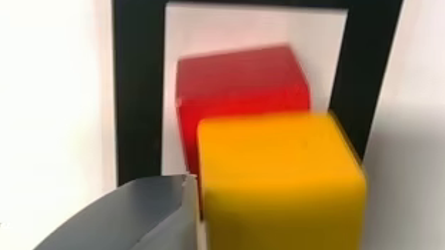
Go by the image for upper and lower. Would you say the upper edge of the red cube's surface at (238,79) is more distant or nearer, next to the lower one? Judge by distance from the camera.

more distant

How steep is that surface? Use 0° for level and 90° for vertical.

88°

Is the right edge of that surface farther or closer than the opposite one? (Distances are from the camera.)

closer

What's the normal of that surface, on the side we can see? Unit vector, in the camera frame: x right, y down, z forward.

(-0.11, -0.88, -0.45)

